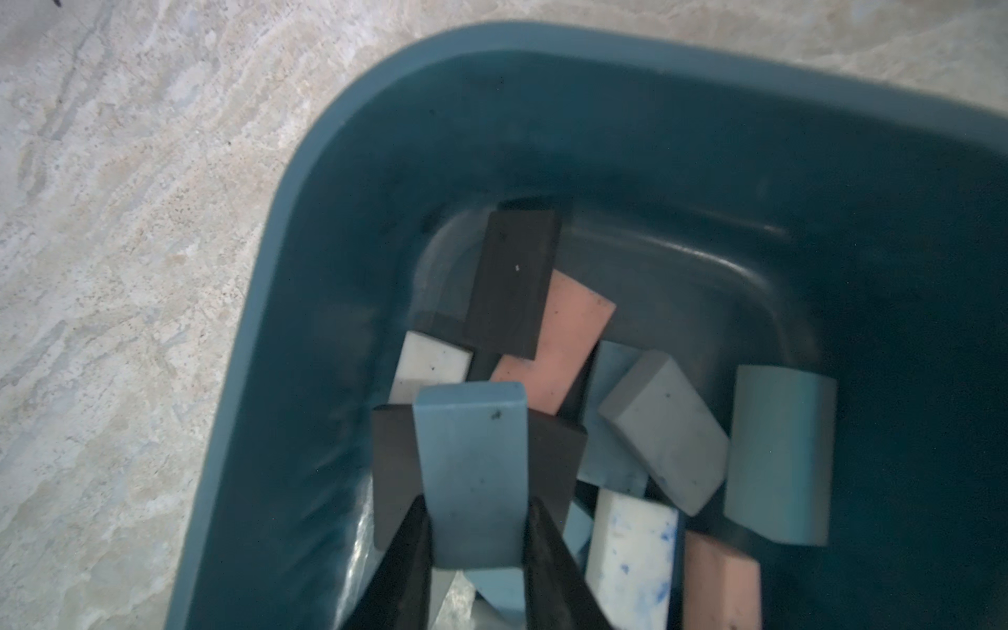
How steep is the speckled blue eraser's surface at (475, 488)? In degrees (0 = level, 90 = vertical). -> 21°
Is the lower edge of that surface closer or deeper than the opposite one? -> deeper
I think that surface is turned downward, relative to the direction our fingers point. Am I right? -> no
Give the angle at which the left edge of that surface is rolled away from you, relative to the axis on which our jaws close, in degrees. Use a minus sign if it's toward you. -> 0
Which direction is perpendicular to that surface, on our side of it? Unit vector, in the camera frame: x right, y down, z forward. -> x=0.05, y=0.31, z=-0.95
